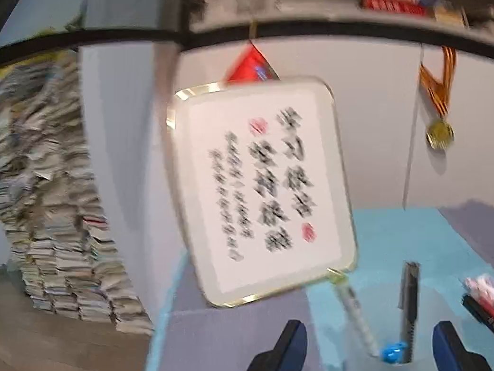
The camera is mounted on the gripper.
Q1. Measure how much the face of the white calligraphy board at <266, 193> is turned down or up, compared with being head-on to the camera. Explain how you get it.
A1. Normal (right, down, forward): x=0.09, y=-0.10, z=-0.99
Result: up by 4°

